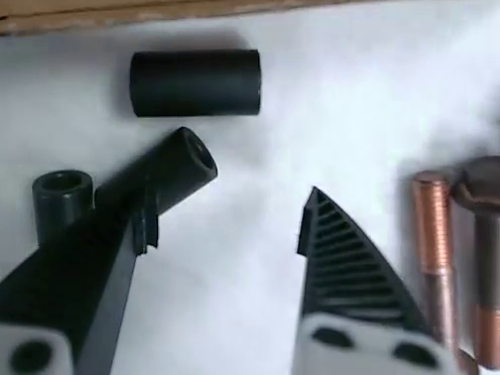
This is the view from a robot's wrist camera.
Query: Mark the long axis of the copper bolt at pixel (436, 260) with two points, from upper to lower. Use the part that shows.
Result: (426, 171) and (447, 358)
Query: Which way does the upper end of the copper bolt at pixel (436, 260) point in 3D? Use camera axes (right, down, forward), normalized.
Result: x=-0.18, y=-0.92, z=-0.35
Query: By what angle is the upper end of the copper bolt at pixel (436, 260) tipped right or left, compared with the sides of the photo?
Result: Left by 6 degrees.
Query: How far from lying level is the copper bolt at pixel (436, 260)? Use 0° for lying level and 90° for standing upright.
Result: 4 degrees.
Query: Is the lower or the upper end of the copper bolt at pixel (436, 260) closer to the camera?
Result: Upper.
